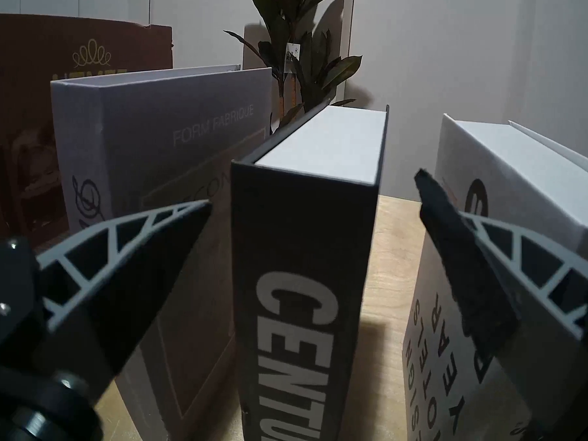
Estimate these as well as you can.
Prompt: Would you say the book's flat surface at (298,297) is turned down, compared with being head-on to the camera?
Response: yes

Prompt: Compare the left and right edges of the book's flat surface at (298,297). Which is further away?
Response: left

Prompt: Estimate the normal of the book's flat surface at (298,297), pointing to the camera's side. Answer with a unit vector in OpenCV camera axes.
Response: x=-0.29, y=0.48, z=-0.83

